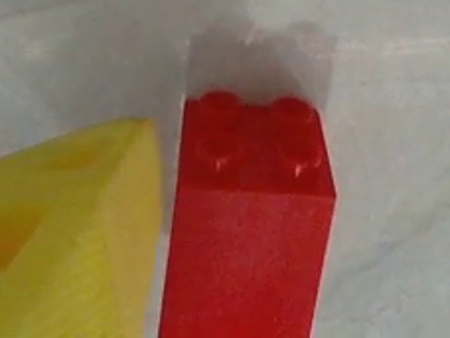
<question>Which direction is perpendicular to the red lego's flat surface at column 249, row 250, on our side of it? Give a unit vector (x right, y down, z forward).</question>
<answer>[0.05, 0.57, -0.82]</answer>
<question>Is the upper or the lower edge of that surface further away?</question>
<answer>Lower.</answer>
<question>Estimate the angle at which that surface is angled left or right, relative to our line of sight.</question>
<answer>6° right.</answer>
